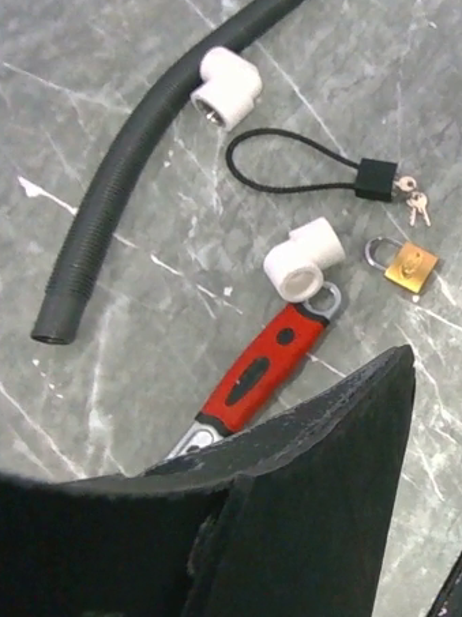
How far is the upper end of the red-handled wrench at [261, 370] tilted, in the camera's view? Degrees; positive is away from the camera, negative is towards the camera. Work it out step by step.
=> Ends: upper [335, 286]; lower [178, 465]
Axis, lower to upper (right, down, forward): x=0.64, y=-0.75, z=0.13
Result: 5
